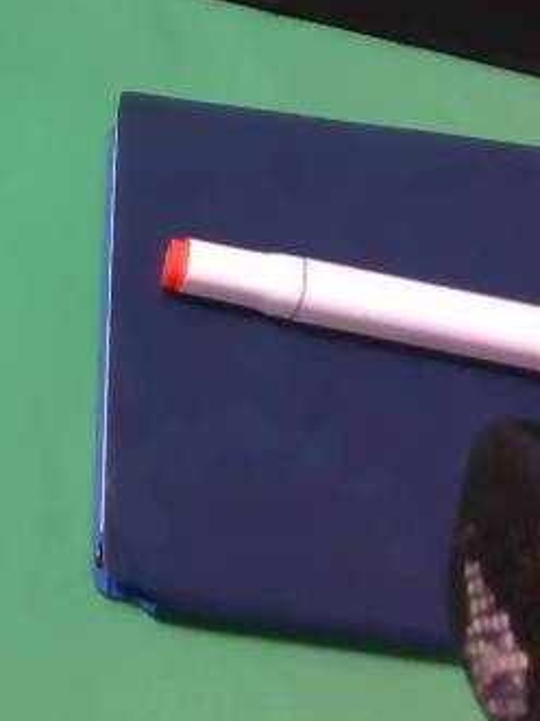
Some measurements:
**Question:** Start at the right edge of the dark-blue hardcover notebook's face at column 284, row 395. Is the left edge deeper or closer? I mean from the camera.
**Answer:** closer

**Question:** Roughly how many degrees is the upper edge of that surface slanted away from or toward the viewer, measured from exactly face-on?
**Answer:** away from the viewer by 22°

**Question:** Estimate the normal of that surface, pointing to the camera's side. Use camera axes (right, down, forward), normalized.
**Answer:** [0.29, -0.38, -0.88]

